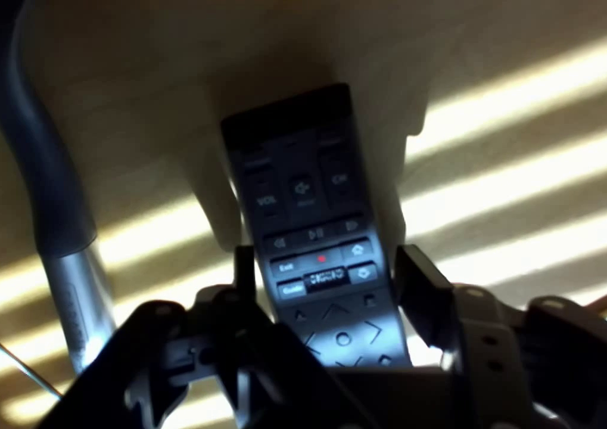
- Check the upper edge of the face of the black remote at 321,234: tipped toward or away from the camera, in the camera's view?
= toward the camera
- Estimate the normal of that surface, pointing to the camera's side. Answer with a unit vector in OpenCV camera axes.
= x=0.03, y=0.25, z=-0.97
